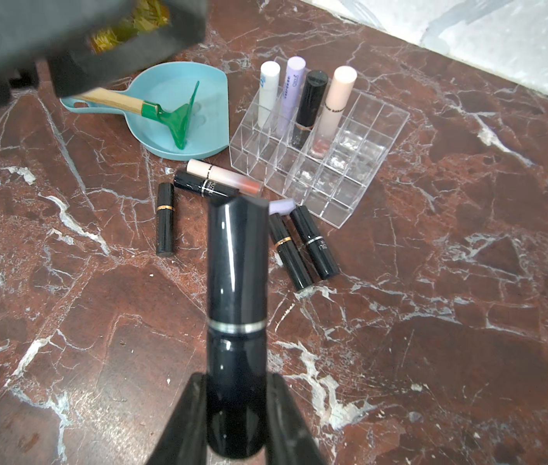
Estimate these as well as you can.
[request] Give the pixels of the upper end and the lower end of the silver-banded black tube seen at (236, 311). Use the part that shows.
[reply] (236, 196) and (237, 458)
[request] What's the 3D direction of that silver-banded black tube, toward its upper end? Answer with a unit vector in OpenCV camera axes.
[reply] x=0.00, y=-1.00, z=0.01
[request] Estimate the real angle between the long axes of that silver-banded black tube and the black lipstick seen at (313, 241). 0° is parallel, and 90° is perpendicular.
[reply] 31°
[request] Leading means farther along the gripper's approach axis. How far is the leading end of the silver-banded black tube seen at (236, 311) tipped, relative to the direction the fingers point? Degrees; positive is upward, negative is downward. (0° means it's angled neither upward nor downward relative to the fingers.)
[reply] 63
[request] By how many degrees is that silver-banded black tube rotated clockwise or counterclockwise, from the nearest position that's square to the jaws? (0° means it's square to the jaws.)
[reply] counterclockwise by 1°
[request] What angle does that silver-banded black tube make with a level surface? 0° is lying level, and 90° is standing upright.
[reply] 22°
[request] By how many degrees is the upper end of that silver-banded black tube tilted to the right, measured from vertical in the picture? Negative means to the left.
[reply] 0
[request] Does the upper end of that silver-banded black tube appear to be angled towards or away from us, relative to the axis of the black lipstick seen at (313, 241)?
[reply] towards us
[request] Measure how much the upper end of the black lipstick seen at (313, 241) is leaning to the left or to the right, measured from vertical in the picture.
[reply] to the left by 27°
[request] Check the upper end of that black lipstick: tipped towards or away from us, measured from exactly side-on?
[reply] away from us
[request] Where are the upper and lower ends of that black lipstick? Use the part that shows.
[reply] (296, 207) and (331, 277)
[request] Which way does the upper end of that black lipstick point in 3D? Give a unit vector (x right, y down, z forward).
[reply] x=-0.41, y=-0.85, z=0.32
